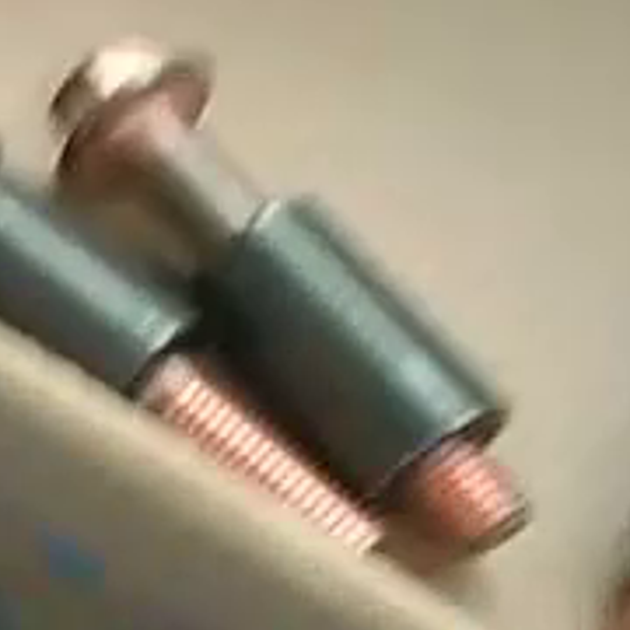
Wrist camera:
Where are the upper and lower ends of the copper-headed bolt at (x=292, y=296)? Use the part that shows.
(x=81, y=62) and (x=509, y=537)
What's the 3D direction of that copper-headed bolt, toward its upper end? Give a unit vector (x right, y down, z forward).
[-0.61, -0.71, 0.36]
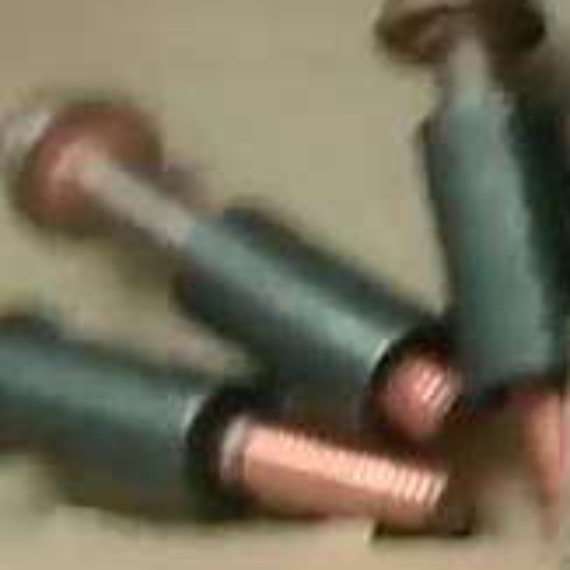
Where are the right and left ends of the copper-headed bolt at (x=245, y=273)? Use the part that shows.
(x=455, y=415) and (x=11, y=112)
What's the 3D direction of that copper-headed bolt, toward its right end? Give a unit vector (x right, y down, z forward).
[0.59, 0.44, -0.68]
